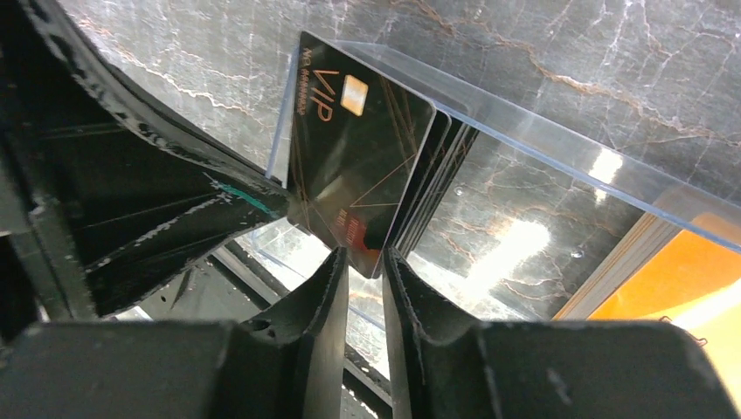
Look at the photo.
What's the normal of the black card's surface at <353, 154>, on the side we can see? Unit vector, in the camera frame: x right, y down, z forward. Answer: x=-0.53, y=0.43, z=-0.73
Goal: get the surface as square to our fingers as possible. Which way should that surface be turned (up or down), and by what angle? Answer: turn it 20° down
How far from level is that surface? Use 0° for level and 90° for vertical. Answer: 10°
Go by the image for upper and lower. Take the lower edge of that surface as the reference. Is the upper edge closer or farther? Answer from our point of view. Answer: closer
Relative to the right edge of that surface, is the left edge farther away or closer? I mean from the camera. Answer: farther away
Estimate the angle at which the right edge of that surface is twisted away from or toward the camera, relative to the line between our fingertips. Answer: 32° toward
